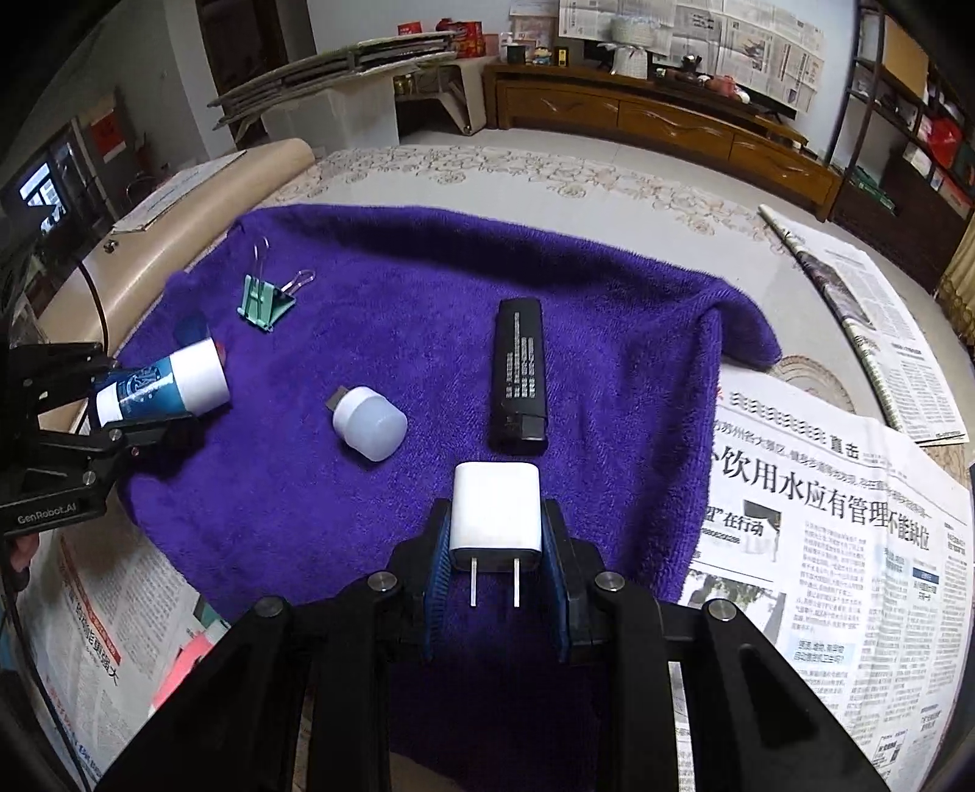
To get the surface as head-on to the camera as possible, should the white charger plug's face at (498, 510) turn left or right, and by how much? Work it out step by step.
Normal (right, down, forward): [-0.01, -0.64, -0.77]
Result: Turn it 1 degree left
